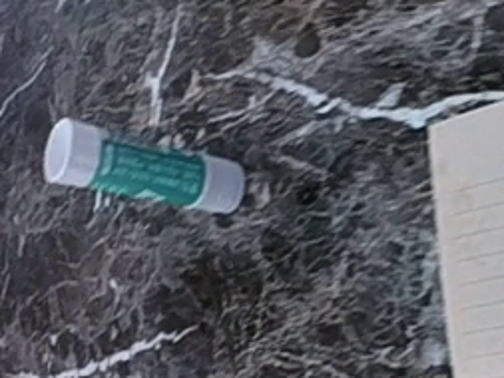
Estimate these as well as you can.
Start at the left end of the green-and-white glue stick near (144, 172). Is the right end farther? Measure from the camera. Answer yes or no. Yes
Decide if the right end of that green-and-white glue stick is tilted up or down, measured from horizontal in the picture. Down
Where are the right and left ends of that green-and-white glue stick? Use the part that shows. (243, 191) and (45, 152)
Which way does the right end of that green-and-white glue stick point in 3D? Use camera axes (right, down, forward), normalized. (0.78, 0.15, 0.61)
